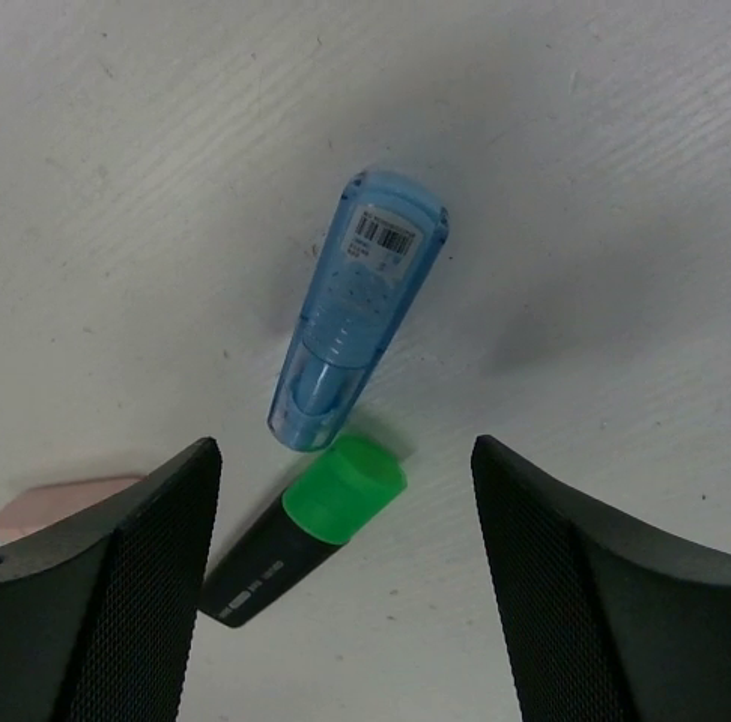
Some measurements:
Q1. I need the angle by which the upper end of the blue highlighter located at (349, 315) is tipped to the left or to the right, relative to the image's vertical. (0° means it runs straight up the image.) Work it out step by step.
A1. Ends: upper (407, 178); lower (292, 448)
Result: To the right by 23°.

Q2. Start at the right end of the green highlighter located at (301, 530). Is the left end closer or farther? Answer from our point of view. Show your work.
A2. Ends: left (209, 619); right (385, 448)
Axis, right to left (right, down, forward): (-0.58, 0.66, 0.49)
Result: Farther.

